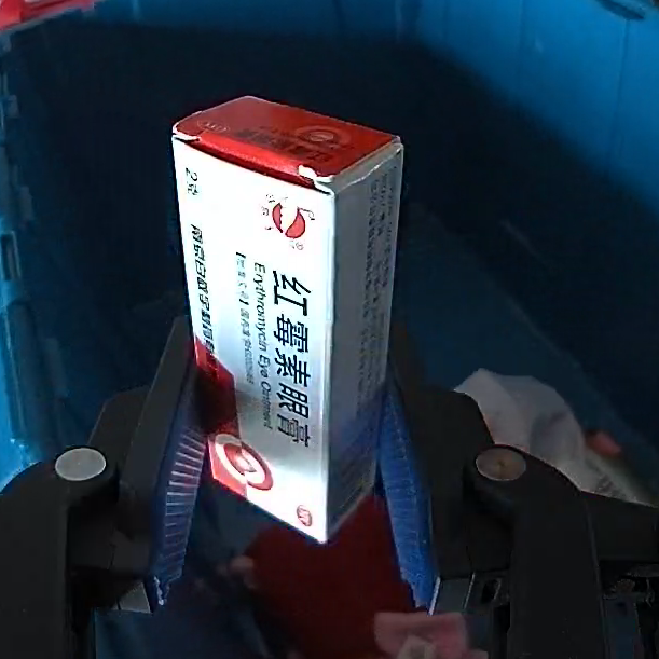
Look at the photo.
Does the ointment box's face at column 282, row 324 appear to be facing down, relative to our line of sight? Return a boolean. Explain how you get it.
Normal (right, down, forward): x=-0.44, y=0.54, z=-0.72
Result: True
